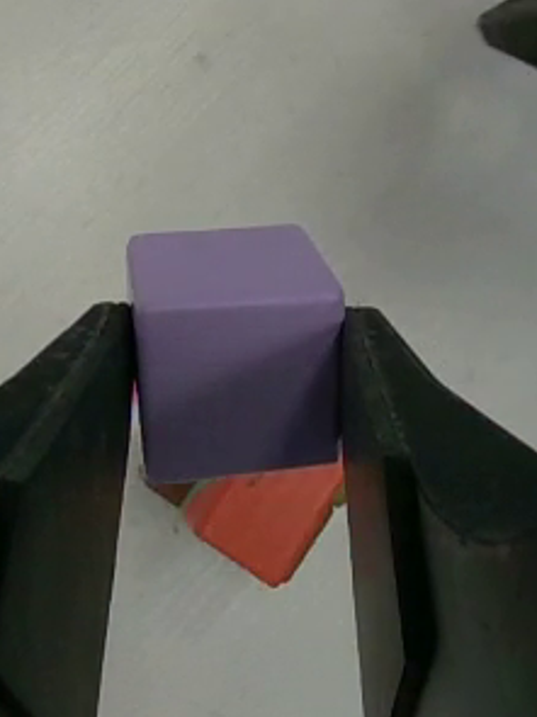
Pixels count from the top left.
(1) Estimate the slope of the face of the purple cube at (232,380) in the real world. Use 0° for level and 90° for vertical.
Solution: 30°
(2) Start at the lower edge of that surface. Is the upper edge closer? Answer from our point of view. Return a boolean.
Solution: true
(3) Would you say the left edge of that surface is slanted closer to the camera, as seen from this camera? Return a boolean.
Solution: true
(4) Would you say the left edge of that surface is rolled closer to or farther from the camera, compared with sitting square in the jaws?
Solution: closer
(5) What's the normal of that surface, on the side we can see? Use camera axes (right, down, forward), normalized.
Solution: x=0.16, y=0.46, z=-0.87
